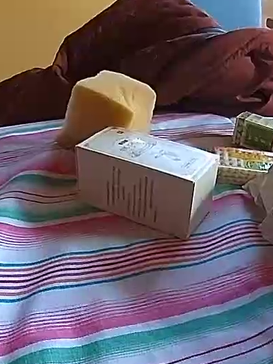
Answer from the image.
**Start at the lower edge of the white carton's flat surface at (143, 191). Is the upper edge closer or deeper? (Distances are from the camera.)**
closer

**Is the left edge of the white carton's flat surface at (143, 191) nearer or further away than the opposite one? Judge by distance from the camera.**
further away

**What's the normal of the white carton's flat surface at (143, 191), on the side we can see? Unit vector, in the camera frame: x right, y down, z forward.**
(-0.48, 0.42, -0.77)

